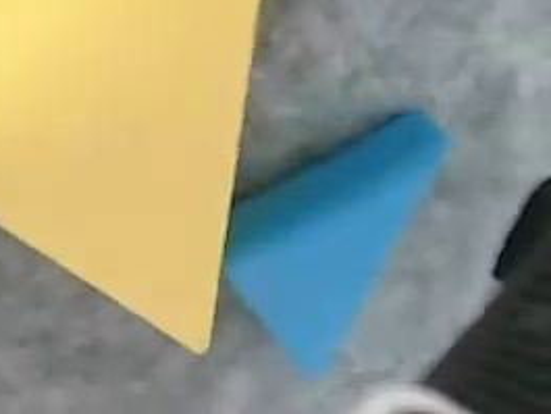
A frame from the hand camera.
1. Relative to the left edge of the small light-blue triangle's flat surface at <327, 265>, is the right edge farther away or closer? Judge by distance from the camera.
farther away
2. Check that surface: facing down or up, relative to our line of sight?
down
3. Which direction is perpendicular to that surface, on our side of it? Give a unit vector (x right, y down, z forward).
[0.37, 0.67, -0.65]
